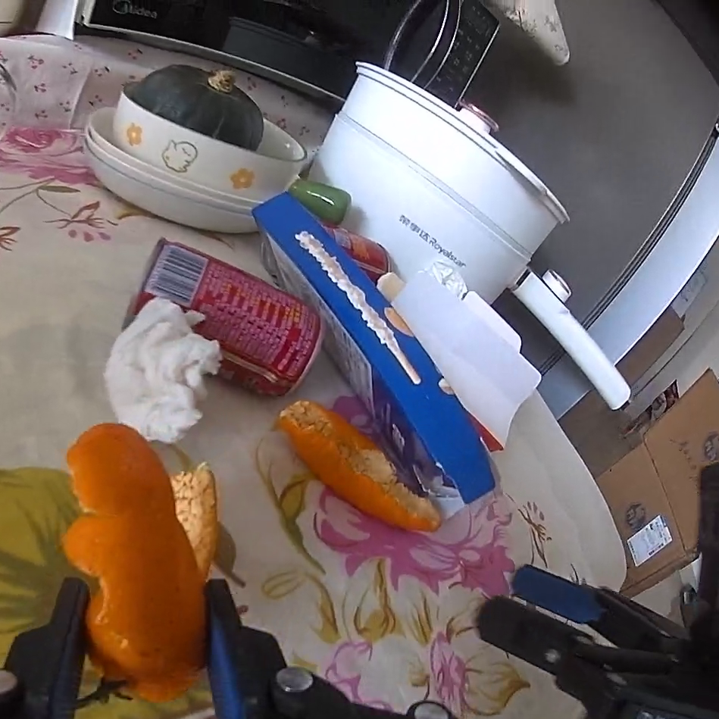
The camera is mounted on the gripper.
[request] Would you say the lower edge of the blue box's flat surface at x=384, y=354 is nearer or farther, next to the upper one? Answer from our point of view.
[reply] nearer
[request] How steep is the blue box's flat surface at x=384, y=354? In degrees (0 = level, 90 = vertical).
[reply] 43°
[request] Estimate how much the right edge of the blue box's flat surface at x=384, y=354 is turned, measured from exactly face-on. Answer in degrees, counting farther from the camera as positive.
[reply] 4
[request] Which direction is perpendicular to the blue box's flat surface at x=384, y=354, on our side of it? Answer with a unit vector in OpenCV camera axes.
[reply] [0.01, -0.47, -0.89]
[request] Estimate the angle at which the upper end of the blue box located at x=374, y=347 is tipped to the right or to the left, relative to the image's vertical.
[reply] to the left by 33°
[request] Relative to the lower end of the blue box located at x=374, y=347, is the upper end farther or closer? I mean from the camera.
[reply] farther
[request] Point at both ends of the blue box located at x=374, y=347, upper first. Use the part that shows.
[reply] x=263, y=202 and x=463, y=507
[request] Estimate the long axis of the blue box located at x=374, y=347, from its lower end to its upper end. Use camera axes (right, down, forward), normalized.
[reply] [-0.51, -0.79, 0.34]
